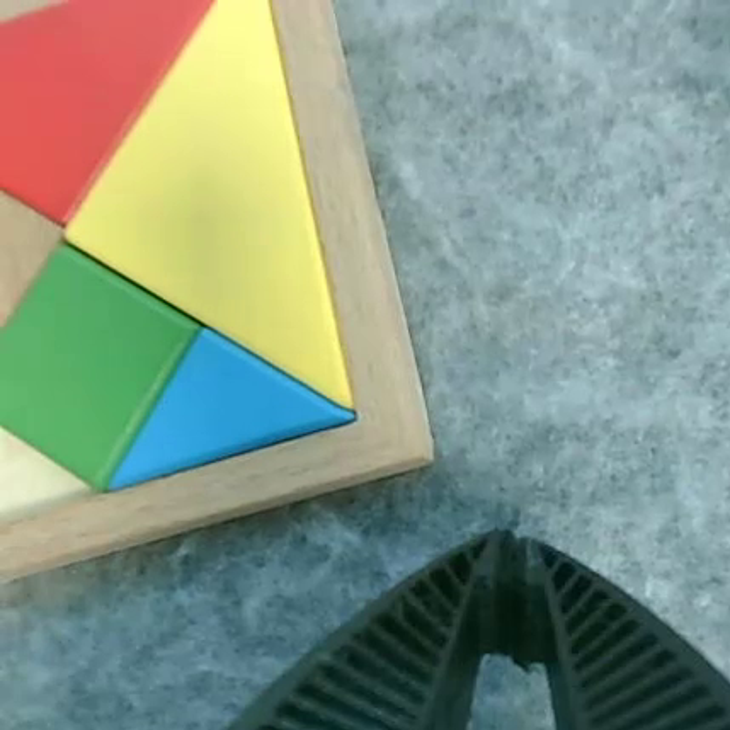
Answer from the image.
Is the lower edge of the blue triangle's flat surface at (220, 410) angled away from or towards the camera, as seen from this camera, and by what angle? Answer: 7° towards
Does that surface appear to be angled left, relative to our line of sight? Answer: yes
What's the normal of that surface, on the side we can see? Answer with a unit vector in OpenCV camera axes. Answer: (-0.36, -0.16, -0.92)
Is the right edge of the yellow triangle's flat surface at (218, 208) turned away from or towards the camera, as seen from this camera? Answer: towards
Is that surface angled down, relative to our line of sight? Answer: no
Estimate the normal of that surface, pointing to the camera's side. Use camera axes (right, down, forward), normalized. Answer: (-0.35, -0.20, -0.91)
